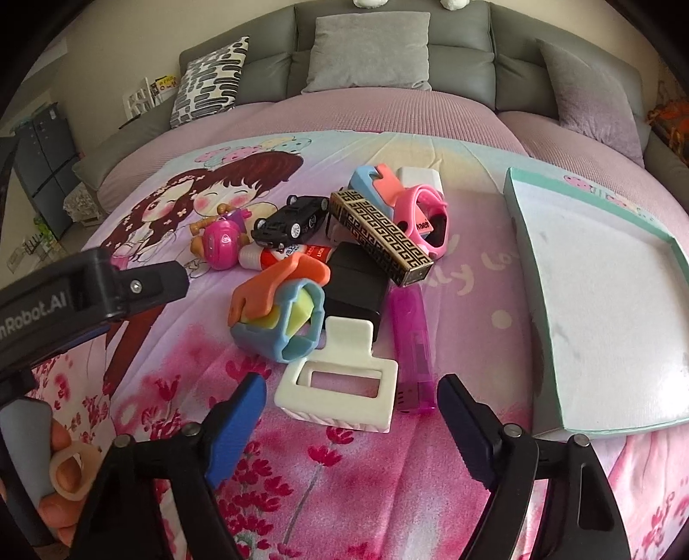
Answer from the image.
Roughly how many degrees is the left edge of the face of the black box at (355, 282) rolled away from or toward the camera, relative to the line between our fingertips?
0°
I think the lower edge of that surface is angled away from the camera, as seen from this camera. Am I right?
No
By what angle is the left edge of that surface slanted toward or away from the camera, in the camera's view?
Toward by 2°
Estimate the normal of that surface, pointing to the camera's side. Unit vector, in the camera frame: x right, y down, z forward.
x=0.00, y=-0.70, z=-0.72
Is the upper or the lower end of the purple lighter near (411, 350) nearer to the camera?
Lower
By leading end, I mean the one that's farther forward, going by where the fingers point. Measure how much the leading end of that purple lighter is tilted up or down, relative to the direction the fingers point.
Up by 39°
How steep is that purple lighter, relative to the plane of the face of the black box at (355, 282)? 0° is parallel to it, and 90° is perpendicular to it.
3°
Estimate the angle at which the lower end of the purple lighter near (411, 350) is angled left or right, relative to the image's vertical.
Right by 6°
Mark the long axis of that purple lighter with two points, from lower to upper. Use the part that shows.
(417, 414) and (403, 286)
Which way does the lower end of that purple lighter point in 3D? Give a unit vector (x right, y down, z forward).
x=-0.03, y=0.75, z=-0.67
